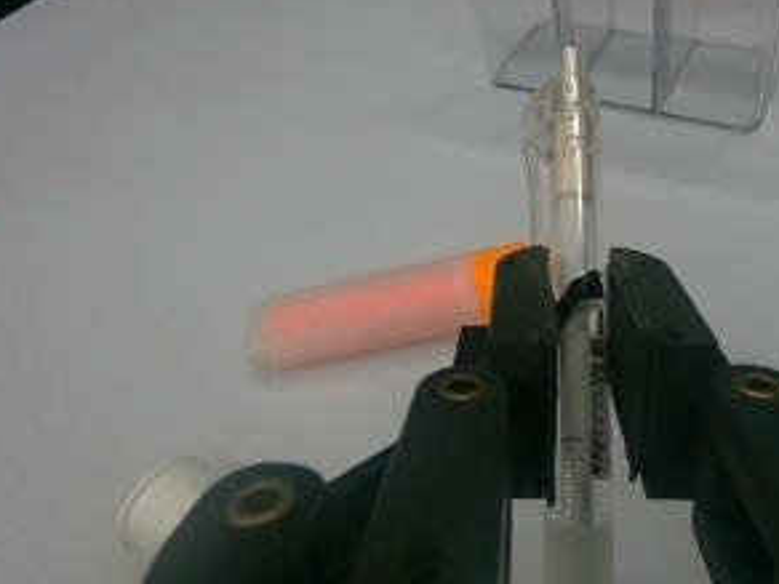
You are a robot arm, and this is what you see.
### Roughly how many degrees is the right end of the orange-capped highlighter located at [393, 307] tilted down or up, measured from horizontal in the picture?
Up by 14 degrees

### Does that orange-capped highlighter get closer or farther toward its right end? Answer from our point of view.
Closer

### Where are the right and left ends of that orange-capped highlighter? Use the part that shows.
[528, 273] and [243, 345]

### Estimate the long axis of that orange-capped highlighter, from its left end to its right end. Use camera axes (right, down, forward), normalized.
[0.94, -0.24, -0.26]

